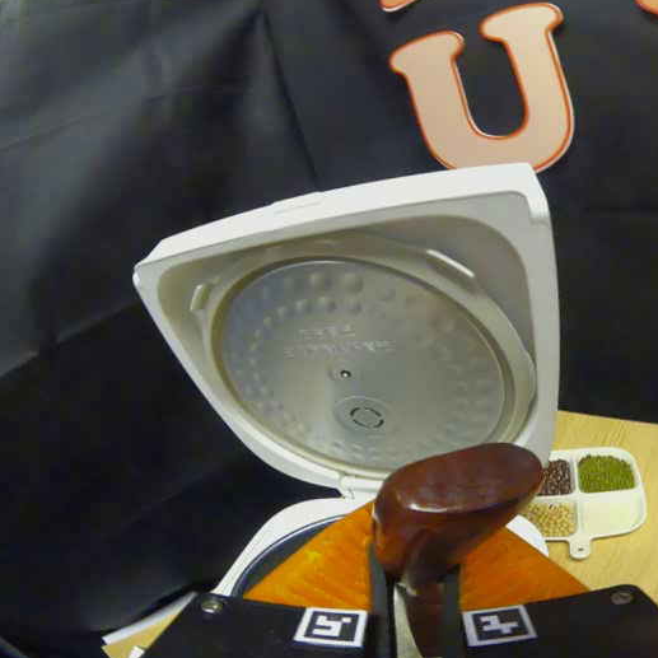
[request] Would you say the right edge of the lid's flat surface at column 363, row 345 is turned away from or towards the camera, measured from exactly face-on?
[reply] Towards
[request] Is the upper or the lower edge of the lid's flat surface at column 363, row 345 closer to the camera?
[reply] The upper edge
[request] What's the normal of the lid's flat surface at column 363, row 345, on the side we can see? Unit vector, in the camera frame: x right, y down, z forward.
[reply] [-0.36, 0.54, -0.76]
